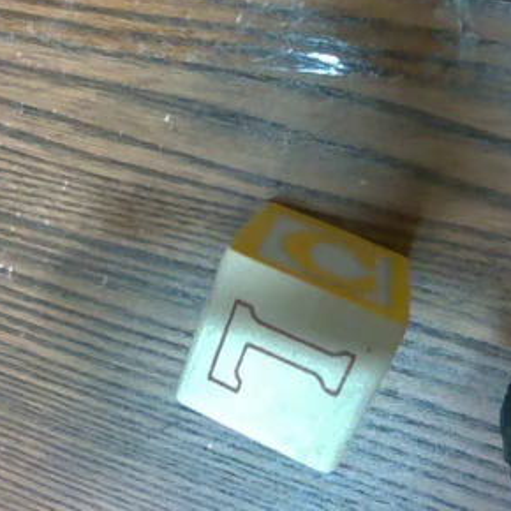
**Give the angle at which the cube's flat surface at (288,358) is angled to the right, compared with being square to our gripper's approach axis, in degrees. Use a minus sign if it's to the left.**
-16

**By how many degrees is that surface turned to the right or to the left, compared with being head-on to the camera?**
12 degrees left

